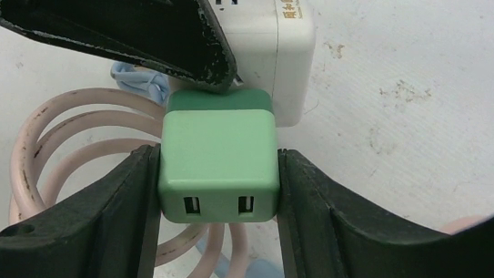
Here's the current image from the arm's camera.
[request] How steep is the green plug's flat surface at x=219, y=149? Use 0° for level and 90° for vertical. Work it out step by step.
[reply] Normal (right, down, forward): (0.03, -0.53, -0.85)
Up: (-0.12, -0.44, -0.89)
Result: 11 deg
